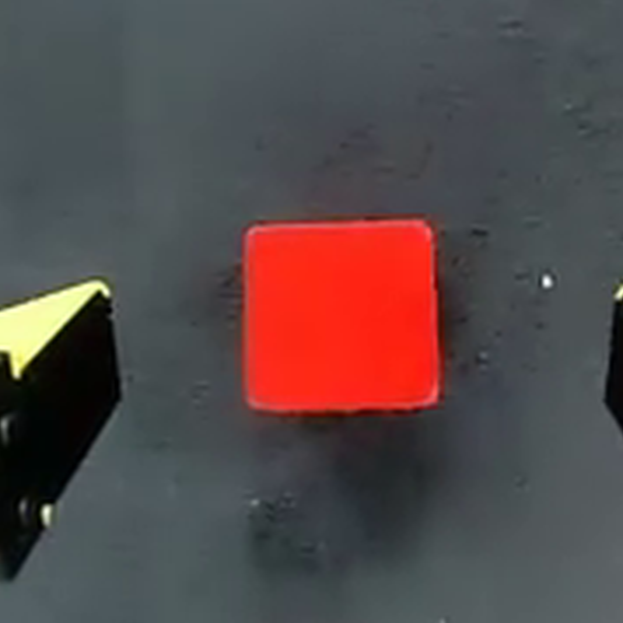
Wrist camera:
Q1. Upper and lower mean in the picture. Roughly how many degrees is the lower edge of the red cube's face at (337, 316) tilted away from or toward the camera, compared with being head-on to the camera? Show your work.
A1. Normal (right, down, forward): x=-0.11, y=-0.01, z=-0.99
Result: 0°.

